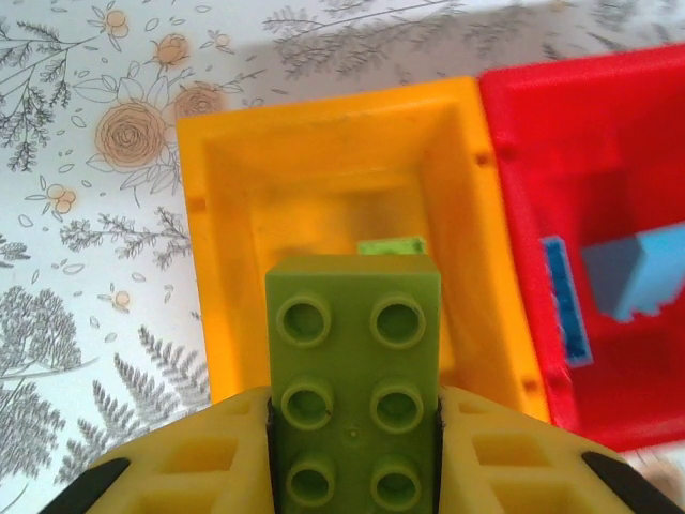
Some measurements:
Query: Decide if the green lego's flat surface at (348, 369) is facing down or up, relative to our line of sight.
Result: down
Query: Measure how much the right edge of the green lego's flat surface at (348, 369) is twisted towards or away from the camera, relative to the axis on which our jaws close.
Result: towards the camera by 2°
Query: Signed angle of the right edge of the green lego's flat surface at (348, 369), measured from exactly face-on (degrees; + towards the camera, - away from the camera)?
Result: 2
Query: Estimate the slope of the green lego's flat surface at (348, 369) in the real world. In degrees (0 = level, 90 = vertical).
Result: 14°
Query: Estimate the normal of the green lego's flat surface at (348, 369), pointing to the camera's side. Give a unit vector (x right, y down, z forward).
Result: [-0.05, 0.13, -0.99]
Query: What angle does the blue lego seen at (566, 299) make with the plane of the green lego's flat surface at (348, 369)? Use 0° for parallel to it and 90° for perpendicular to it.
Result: 12°
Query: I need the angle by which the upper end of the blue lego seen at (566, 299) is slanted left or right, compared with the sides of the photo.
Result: left by 13°
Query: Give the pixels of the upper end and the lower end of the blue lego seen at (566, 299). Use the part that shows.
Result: (551, 236) and (581, 365)
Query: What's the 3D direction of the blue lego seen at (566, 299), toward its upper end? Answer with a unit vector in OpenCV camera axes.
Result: [-0.19, -0.98, 0.09]
